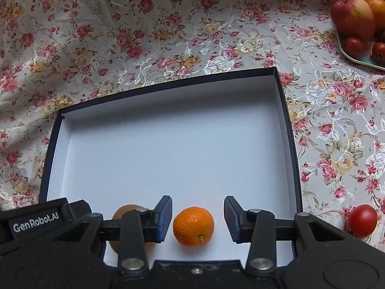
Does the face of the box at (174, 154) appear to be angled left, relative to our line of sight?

yep

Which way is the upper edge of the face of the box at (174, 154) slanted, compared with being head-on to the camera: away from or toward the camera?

away

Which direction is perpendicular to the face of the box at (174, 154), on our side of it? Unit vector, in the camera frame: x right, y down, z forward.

[-0.27, -0.37, -0.89]

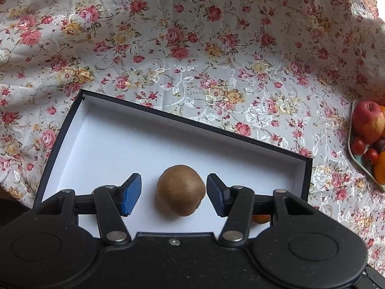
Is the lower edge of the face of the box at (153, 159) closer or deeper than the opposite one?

closer

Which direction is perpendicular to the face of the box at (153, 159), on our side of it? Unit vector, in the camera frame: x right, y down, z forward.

[0.07, -0.26, -0.96]

